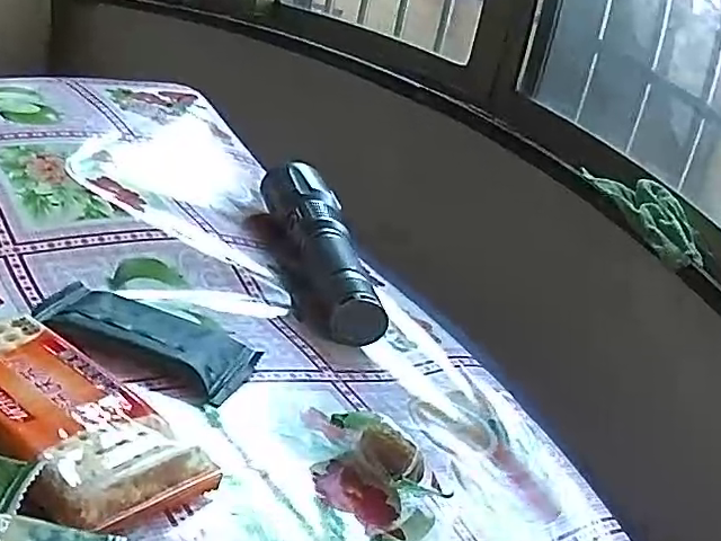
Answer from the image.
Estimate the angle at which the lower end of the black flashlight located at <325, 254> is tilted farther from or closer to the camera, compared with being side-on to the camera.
52° closer to the camera

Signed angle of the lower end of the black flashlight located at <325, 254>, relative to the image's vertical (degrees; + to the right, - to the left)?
24

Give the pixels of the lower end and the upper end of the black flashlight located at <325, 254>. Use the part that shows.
<362, 346> and <281, 165>

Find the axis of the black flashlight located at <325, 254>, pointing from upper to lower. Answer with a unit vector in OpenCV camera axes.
(0.25, 0.62, -0.75)

